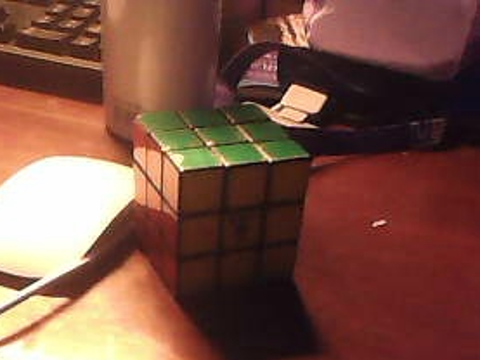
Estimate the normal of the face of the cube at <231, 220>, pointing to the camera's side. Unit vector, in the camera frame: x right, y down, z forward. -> x=0.41, y=0.40, z=-0.82
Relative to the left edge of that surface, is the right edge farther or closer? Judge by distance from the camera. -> farther
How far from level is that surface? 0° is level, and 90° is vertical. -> 88 degrees
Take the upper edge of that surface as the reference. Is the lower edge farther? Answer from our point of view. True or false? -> true
